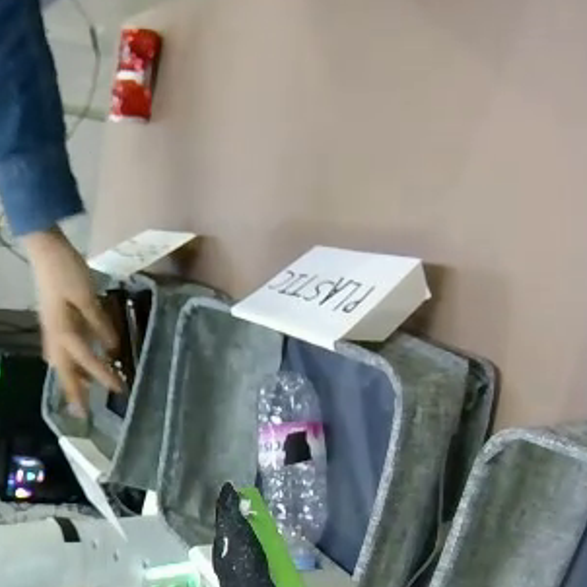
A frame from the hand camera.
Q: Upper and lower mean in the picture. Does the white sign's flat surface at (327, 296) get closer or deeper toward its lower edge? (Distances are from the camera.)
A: closer
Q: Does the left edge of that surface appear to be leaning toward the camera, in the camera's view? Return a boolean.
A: false
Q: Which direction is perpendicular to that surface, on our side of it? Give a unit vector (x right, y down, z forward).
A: [-0.37, -0.82, -0.44]
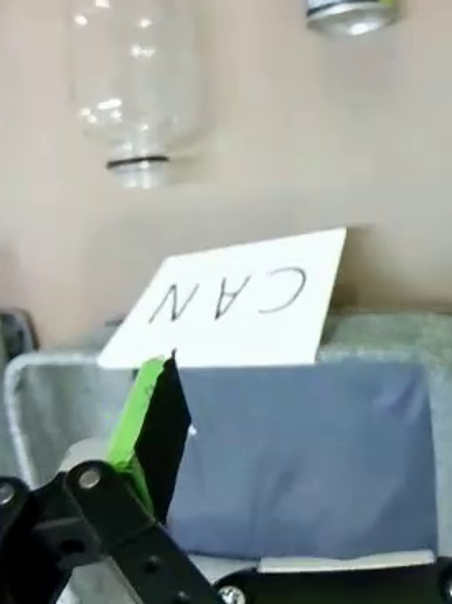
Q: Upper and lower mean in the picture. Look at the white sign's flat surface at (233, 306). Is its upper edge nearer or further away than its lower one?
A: further away
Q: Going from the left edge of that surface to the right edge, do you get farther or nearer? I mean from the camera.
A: nearer
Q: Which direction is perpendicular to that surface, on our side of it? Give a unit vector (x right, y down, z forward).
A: [-0.38, -0.78, -0.50]
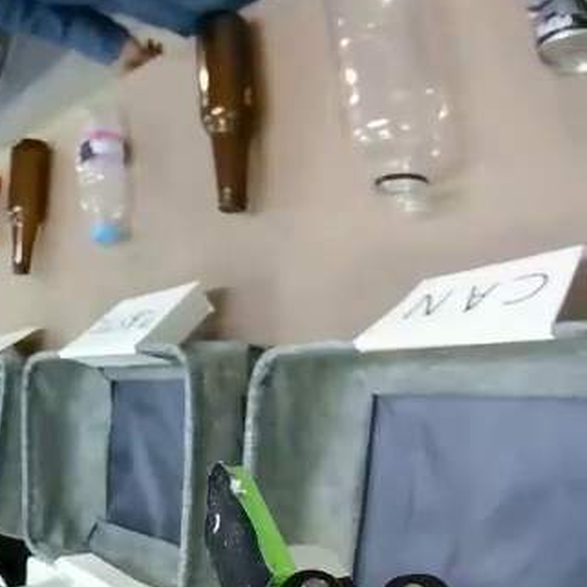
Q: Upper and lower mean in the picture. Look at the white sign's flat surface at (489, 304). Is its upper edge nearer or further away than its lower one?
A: further away
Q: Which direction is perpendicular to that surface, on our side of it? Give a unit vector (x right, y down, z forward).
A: [-0.39, -0.89, -0.23]
